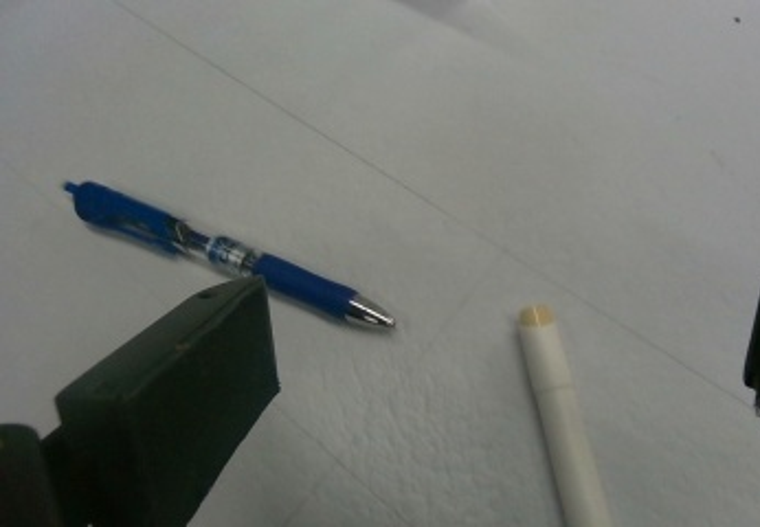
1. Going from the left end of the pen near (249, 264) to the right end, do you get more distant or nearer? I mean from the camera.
nearer
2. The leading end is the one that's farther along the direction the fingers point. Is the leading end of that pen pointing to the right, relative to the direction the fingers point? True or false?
false
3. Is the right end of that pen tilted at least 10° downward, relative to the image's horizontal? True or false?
true
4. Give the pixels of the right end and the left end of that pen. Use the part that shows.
(396, 321) and (61, 191)
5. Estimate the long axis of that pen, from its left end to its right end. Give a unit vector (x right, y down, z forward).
[0.88, 0.32, -0.35]
